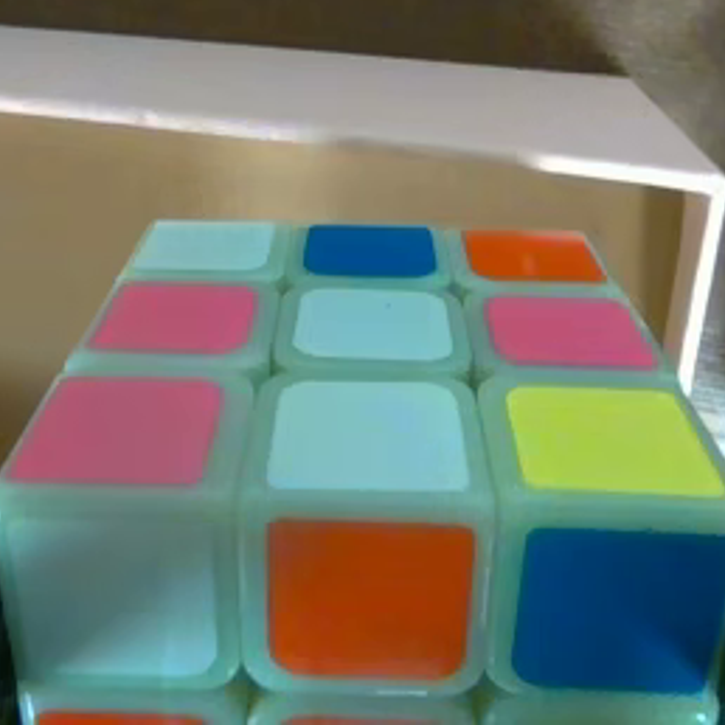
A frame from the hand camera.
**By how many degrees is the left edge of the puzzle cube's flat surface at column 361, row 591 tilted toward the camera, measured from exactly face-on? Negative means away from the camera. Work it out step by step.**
Normal (right, down, forward): [0.00, 0.46, -0.89]
Result: 0

